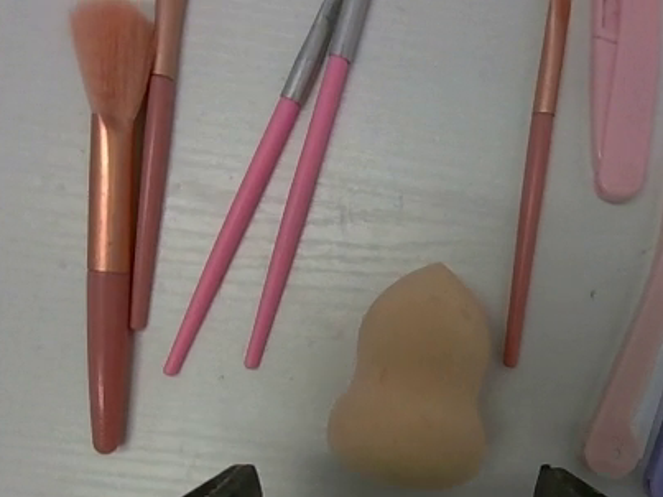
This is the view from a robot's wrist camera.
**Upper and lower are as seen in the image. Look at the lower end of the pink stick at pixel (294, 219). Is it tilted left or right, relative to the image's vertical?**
left

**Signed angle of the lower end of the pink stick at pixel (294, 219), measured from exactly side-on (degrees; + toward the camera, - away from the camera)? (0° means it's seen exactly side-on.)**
3

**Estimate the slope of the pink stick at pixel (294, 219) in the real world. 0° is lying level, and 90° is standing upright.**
1°

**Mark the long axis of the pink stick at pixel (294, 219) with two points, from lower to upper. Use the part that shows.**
(251, 368) and (341, 57)

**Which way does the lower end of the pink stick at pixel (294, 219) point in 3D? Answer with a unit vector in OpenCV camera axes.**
[-0.30, 0.95, -0.02]

